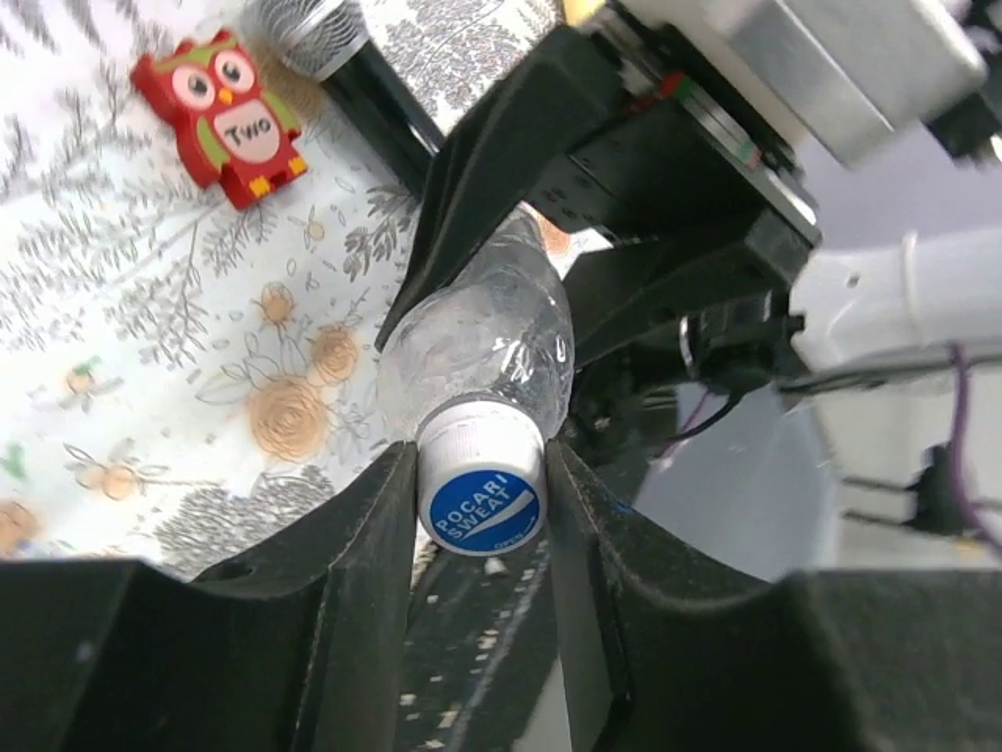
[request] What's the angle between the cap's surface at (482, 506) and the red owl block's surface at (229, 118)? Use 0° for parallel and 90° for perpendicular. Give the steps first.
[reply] Normal (right, down, forward): x=0.11, y=0.47, z=-0.88
Other normal: x=0.71, y=-0.11, z=-0.70
Result: 51 deg
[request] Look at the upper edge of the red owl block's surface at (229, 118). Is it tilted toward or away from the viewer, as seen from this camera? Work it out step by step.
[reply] Normal (right, down, forward): x=0.71, y=-0.11, z=-0.70
Result: away
